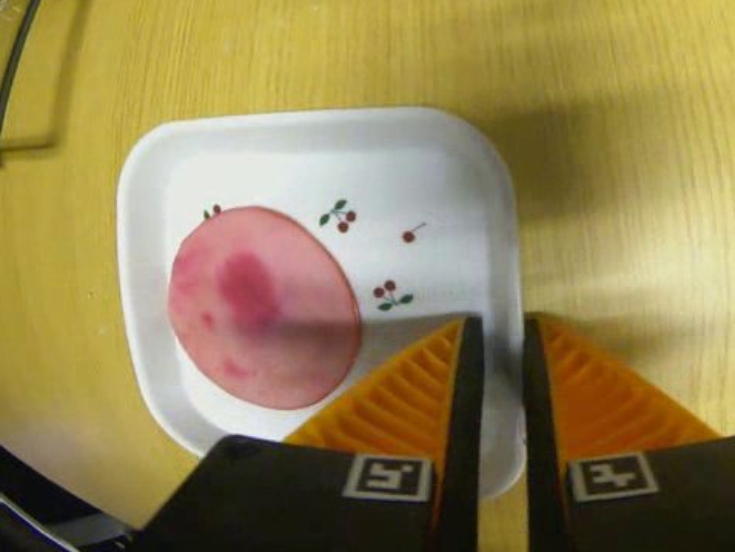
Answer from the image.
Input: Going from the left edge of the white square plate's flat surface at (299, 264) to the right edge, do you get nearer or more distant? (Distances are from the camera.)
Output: nearer
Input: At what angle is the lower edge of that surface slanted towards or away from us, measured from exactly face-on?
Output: away by 5 degrees
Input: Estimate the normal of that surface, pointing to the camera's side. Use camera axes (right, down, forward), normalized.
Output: [-0.32, 0.11, -0.94]
